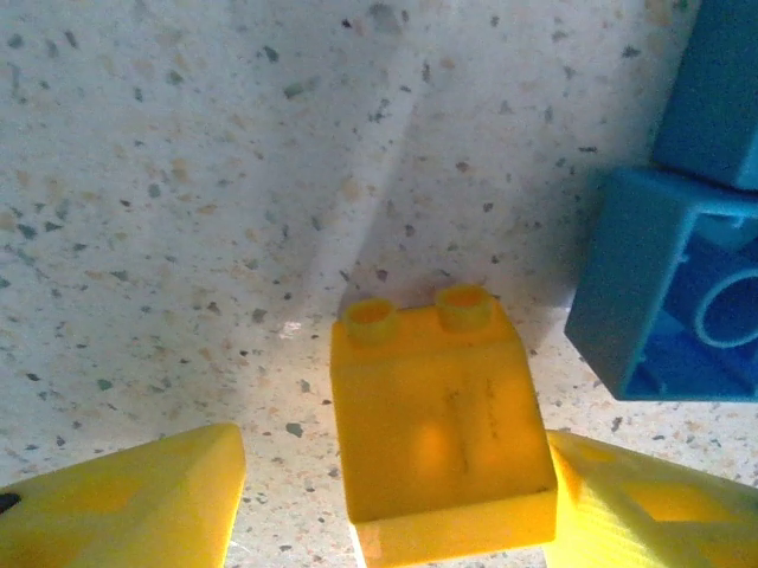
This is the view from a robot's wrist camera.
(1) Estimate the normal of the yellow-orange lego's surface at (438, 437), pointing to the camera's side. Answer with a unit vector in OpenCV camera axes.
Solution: x=-0.07, y=-0.32, z=-0.94
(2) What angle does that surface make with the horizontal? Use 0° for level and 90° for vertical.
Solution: 46°
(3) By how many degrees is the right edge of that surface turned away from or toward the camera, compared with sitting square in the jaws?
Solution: toward by 3°
